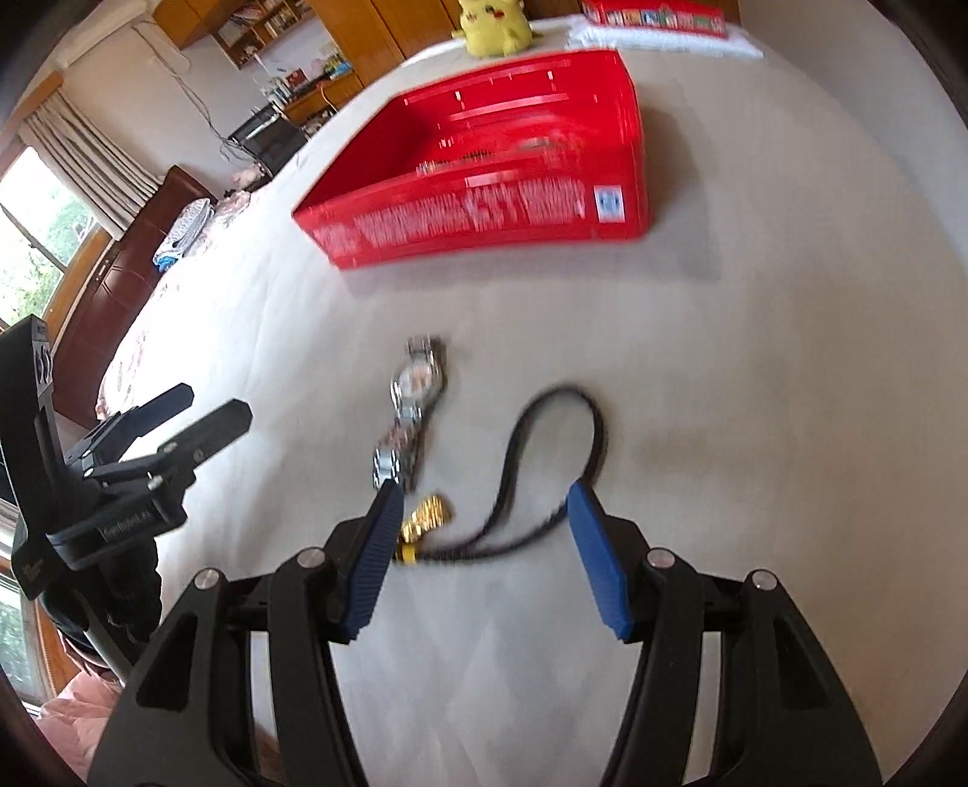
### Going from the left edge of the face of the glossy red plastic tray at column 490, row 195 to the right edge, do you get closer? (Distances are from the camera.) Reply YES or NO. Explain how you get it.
Normal (right, down, forward): x=-0.22, y=0.90, z=-0.39
Result: YES

